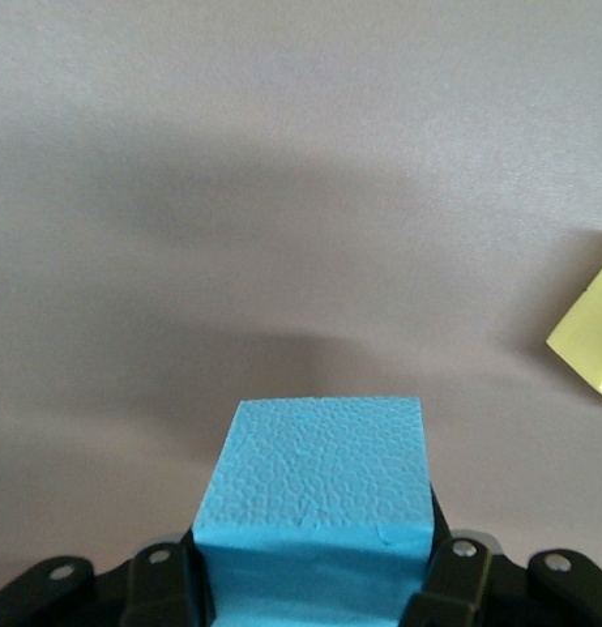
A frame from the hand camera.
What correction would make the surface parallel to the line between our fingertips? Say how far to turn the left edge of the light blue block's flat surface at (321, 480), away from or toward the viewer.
Turn it toward the viewer by 1 degree

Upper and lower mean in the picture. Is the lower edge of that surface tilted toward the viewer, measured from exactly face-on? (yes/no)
Yes

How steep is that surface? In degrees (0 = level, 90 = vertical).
83 degrees

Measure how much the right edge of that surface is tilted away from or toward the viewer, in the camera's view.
Toward by 5 degrees

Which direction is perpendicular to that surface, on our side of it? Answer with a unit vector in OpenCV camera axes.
[-0.06, -0.93, -0.36]

